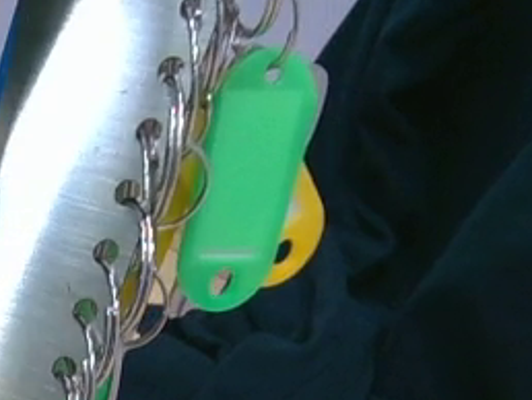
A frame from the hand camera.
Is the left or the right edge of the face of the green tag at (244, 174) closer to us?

The left edge

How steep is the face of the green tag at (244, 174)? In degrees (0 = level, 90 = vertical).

84°

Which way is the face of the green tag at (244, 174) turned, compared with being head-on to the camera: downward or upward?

Downward

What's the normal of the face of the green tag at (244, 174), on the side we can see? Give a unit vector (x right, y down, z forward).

(0.27, 0.33, -0.90)

